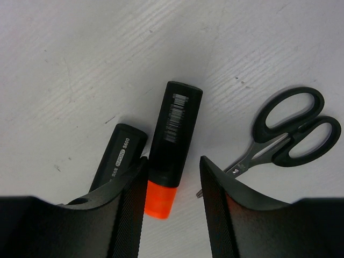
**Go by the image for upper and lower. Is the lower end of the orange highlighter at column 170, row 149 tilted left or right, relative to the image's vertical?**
Left.

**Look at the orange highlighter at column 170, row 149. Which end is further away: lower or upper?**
Lower.

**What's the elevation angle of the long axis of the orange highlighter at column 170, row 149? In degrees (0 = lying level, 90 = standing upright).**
7 degrees.

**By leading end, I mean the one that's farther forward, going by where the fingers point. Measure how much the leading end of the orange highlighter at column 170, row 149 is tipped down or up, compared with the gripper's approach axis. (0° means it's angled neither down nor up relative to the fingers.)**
55 degrees up.

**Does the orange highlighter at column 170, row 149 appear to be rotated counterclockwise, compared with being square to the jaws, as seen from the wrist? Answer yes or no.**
No.

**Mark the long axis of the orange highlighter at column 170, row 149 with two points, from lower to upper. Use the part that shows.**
column 155, row 217 and column 185, row 84

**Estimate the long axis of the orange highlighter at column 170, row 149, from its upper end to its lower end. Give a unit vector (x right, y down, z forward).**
x=-0.21, y=0.95, z=0.25

